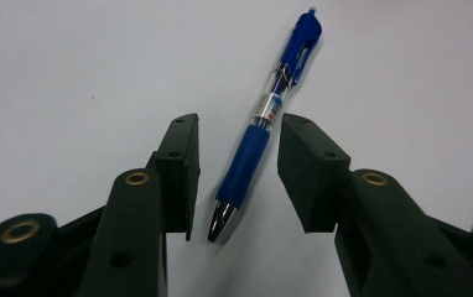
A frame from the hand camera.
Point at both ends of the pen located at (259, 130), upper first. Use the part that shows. (316, 9) and (208, 240)
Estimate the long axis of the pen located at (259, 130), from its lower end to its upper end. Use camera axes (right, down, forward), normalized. (0.40, -0.82, 0.41)
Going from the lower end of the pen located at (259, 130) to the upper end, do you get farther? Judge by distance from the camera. Yes
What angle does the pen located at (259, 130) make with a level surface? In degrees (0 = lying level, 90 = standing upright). 1°
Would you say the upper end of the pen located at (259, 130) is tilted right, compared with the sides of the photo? Yes
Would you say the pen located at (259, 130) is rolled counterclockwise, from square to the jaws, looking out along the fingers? No
